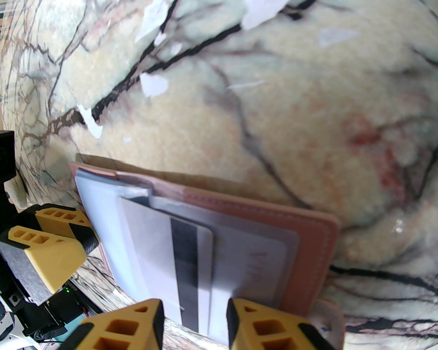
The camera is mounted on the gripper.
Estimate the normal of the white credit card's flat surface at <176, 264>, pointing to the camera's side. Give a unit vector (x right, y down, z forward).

x=-0.47, y=0.33, z=-0.82

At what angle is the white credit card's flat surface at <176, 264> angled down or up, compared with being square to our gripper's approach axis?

4 degrees up

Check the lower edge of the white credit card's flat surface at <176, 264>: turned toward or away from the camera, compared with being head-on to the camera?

away

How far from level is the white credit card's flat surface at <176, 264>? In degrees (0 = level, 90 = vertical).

1 degree

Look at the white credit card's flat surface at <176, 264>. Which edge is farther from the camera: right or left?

left

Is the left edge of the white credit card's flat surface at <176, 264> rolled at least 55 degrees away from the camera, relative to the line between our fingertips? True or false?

false

